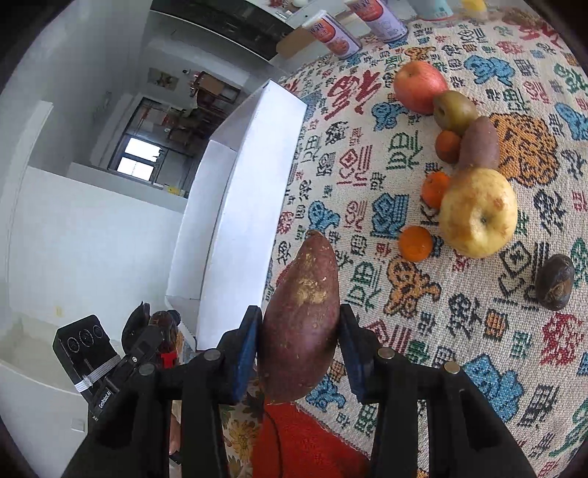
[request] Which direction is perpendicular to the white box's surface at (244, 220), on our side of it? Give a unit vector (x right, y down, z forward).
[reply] [0.65, 0.00, -0.76]
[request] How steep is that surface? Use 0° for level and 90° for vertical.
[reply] 89°
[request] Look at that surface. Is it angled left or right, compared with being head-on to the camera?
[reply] right
